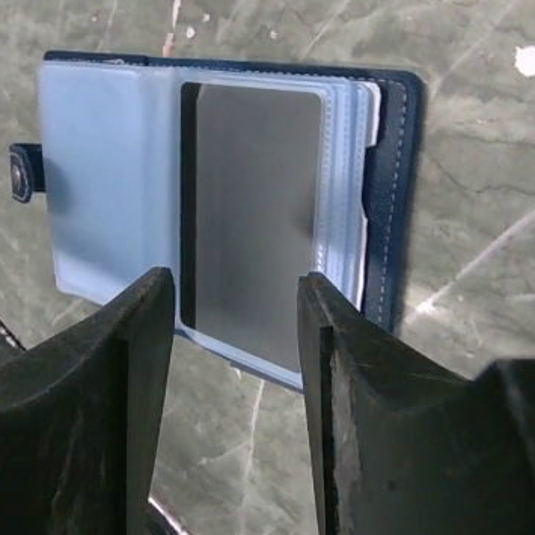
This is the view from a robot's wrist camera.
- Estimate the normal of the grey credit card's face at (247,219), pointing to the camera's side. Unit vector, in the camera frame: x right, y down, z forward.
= x=-0.57, y=0.28, z=-0.78
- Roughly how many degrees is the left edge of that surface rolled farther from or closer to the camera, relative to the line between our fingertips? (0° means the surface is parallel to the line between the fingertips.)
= Farther from the camera by 35°
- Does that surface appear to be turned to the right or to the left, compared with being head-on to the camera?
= To the left
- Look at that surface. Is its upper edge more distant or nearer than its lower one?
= Nearer
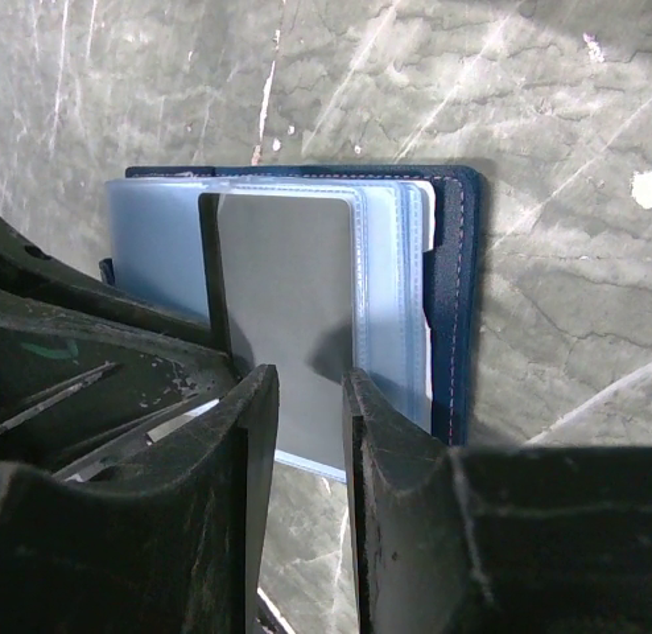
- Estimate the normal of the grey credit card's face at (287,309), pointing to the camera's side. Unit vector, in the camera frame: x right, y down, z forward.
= x=-0.55, y=0.33, z=-0.77
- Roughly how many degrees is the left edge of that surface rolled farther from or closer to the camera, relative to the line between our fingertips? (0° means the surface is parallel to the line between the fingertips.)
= Farther from the camera by 33°
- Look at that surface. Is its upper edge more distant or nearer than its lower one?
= Nearer
